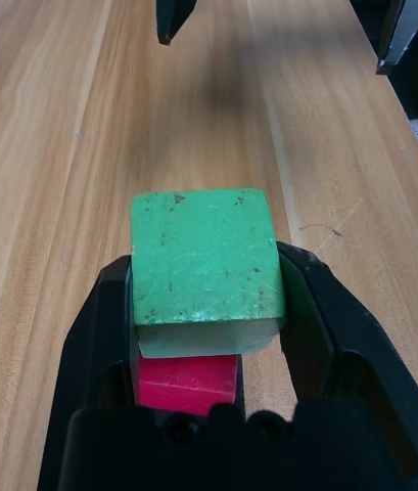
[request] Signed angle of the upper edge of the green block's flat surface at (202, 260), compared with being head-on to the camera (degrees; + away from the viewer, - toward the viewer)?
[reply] 26
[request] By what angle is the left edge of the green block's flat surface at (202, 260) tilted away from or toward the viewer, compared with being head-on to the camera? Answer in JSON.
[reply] {"direction": "toward", "degrees": 4}
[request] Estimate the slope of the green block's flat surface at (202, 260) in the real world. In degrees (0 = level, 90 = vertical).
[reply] 7 degrees.
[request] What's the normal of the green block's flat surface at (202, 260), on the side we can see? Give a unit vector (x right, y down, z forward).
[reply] (0.07, -0.47, -0.88)
